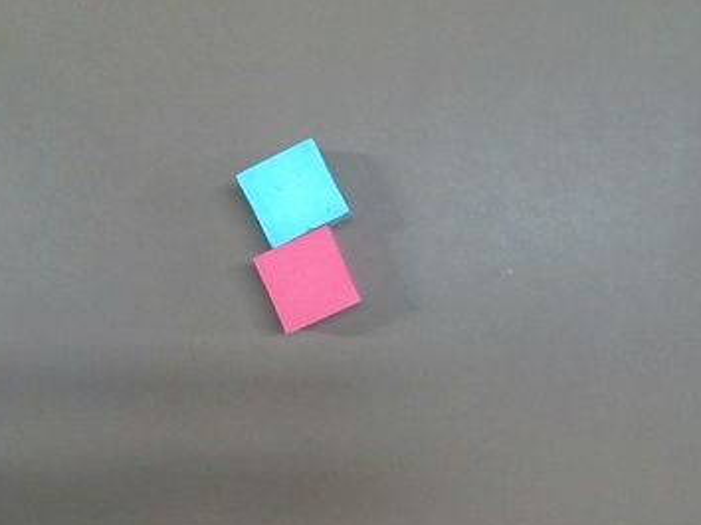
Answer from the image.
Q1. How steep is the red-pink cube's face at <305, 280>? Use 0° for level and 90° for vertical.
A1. 0 degrees

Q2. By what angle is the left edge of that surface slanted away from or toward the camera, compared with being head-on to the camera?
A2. Away from the camera by 7 degrees

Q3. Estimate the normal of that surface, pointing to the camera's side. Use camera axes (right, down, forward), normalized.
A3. (-0.07, 0.00, -1.00)

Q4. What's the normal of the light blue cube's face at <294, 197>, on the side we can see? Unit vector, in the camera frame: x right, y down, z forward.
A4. (-0.06, 0.00, -1.00)

